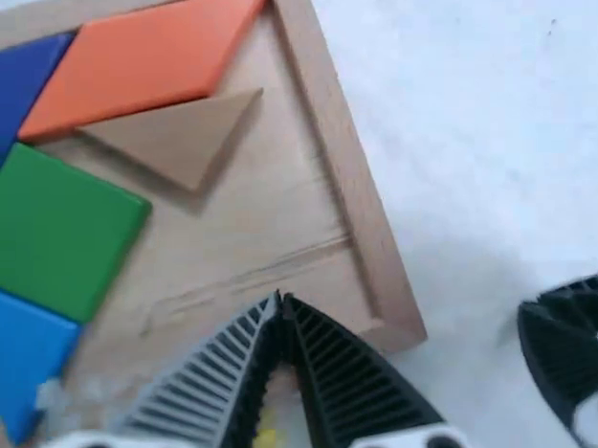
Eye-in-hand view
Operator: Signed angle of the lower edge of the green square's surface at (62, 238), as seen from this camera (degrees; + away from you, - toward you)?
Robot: 2
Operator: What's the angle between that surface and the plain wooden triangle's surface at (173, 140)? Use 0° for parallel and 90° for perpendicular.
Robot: 2°
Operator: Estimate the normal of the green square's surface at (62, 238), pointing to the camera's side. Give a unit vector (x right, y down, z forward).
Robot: [0.07, -0.01, -1.00]
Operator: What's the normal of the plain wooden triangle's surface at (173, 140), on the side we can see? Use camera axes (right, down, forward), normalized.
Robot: [0.10, -0.03, -0.99]
